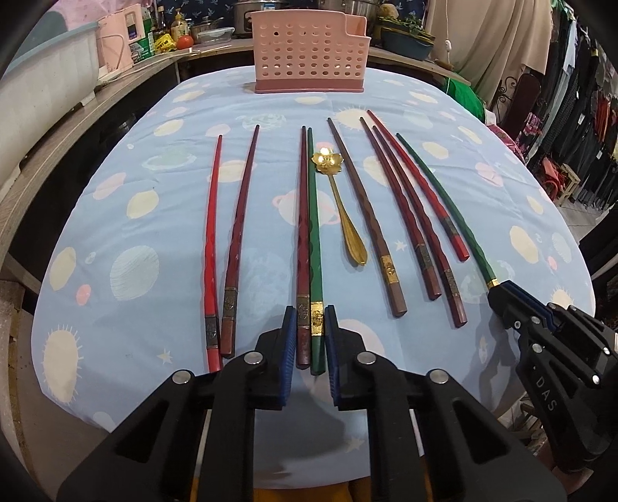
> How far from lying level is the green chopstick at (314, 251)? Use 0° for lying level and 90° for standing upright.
1 degree.
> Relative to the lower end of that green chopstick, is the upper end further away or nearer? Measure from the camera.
Further away.
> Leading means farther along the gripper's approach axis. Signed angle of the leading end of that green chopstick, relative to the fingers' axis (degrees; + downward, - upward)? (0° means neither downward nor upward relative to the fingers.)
-41
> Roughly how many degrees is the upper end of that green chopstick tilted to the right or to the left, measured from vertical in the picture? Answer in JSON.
{"direction": "left", "degrees": 2}
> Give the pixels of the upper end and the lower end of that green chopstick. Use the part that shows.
(309, 127) and (319, 375)
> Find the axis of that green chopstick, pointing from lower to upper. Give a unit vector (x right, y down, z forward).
(-0.02, -0.84, 0.55)
